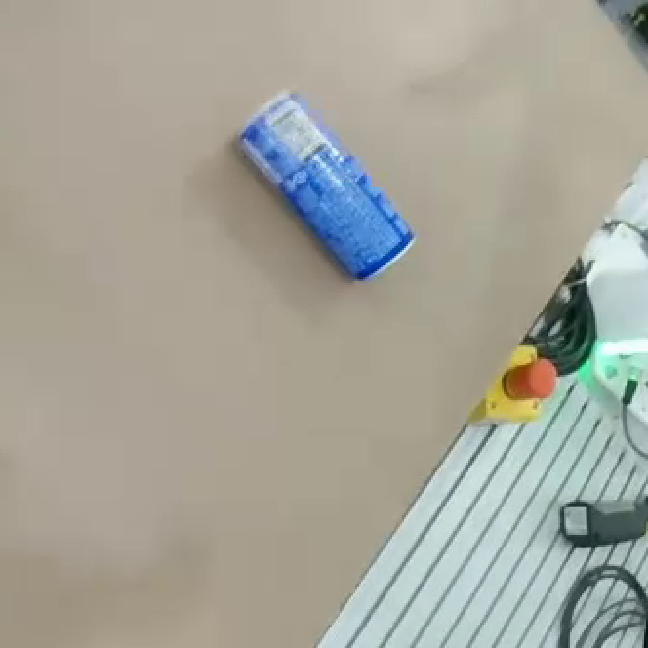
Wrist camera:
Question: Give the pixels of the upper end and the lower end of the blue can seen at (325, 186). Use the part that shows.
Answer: (257, 112) and (393, 261)

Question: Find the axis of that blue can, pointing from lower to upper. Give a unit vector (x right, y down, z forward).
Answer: x=-0.67, y=-0.71, z=-0.20

